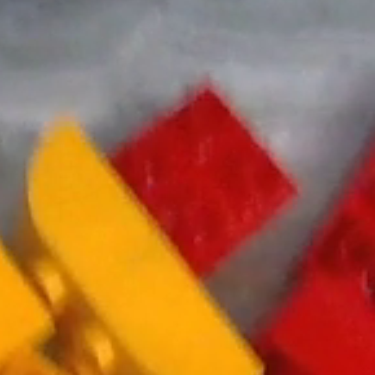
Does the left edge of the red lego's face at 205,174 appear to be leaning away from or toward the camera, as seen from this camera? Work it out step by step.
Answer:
Normal (right, down, forward): (0.32, -0.44, -0.84)
Result: toward the camera
